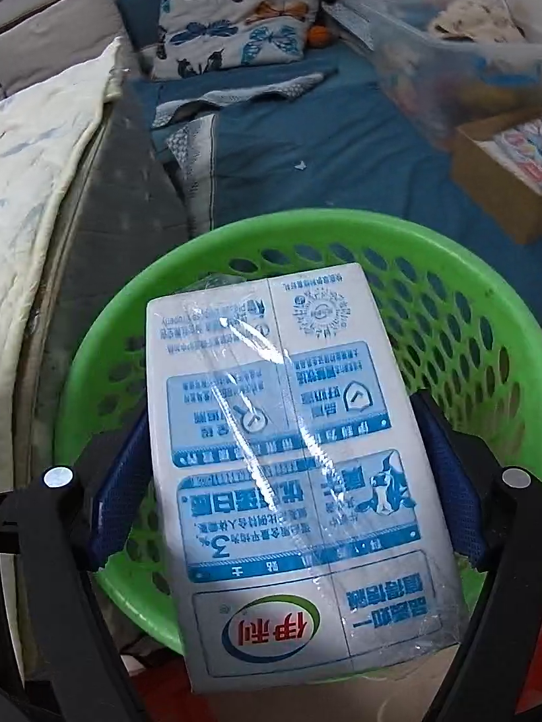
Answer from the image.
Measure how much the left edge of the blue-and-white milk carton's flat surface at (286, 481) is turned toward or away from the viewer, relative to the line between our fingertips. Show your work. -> Normal (right, down, forward): x=-0.07, y=-0.40, z=-0.91
Line between the fingertips: x=1.00, y=0.01, z=-0.03
Result: Away by 2°
